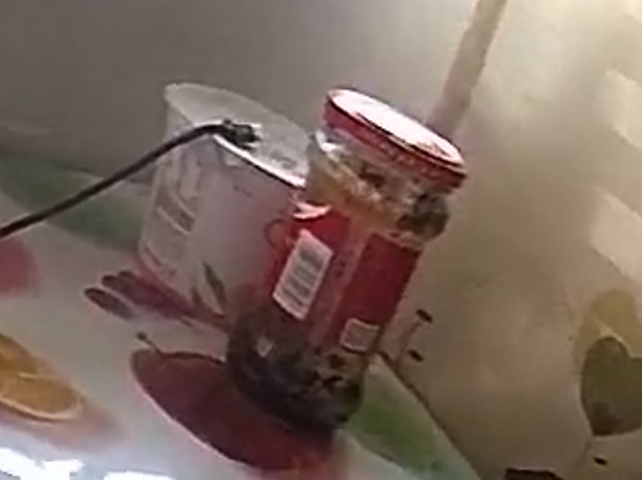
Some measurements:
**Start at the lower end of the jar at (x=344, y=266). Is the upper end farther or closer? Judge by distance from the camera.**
closer

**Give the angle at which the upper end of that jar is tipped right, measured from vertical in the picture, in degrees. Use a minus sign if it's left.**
25

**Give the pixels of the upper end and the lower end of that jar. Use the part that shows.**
(x=409, y=117) and (x=272, y=413)

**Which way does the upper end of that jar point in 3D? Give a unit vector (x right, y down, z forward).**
(0.45, -0.86, -0.26)

